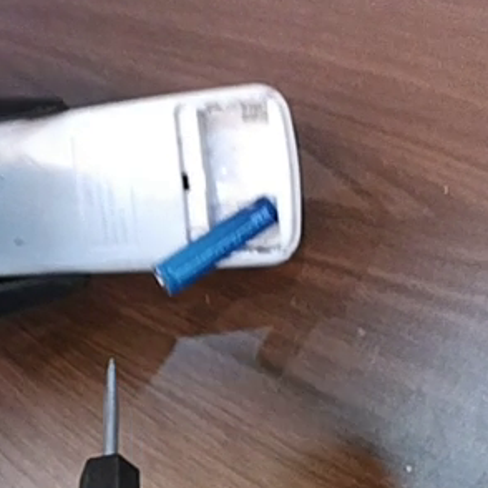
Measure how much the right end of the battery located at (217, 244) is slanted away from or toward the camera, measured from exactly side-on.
Away by 18 degrees.

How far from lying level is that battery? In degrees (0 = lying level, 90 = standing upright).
18 degrees.

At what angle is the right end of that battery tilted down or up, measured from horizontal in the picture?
Up by 36 degrees.

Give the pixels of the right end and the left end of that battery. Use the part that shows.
(272, 203) and (161, 285)

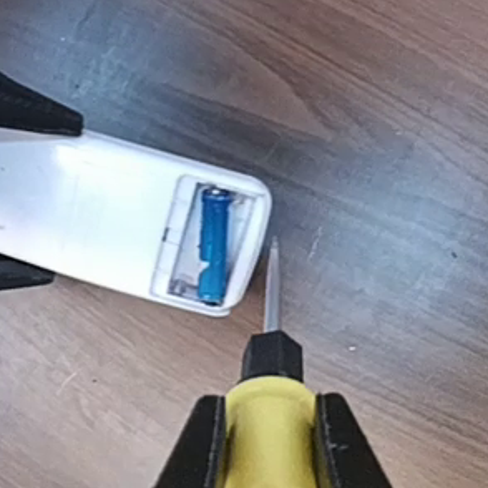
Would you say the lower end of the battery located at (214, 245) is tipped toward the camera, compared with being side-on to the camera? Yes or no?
No.

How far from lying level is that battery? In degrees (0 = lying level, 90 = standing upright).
24 degrees.

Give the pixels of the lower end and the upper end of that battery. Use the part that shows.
(212, 304) and (217, 187)

